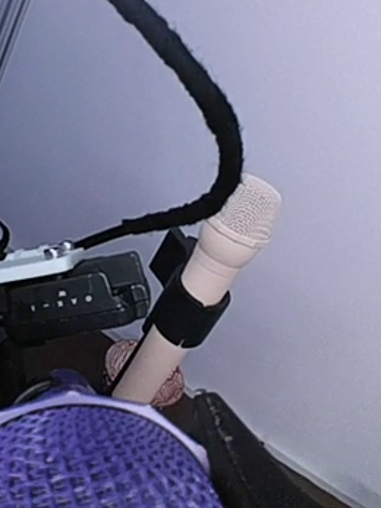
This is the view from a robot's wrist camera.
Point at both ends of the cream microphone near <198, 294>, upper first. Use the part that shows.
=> <265, 181> and <123, 403>
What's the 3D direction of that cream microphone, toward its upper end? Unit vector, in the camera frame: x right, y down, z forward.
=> x=0.45, y=-0.78, z=-0.43
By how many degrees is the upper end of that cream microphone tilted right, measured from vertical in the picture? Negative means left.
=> 33
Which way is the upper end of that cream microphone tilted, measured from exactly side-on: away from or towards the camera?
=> towards
